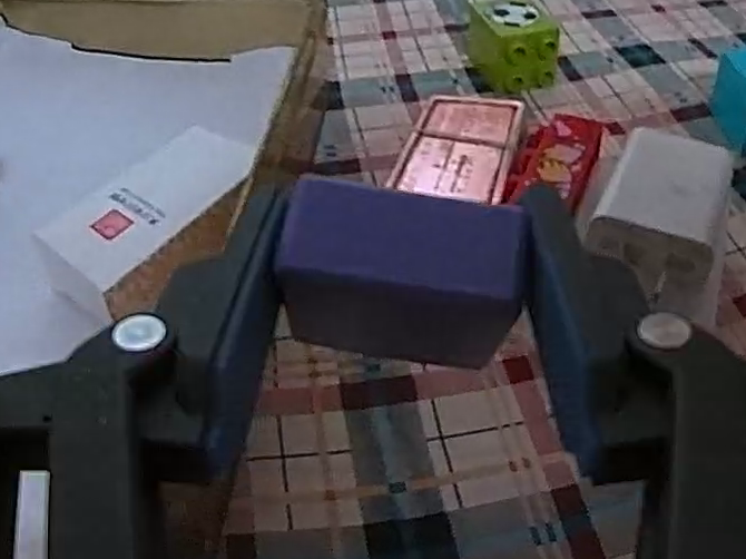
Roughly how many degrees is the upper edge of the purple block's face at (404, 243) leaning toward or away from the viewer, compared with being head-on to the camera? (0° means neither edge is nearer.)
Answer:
Away by 28°
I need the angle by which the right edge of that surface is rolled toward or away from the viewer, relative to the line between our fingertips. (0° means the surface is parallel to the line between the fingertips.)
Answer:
Away by 2°
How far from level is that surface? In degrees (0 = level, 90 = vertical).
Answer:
17°
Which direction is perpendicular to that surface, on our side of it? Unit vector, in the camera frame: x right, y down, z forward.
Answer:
(0.01, -0.42, -0.91)
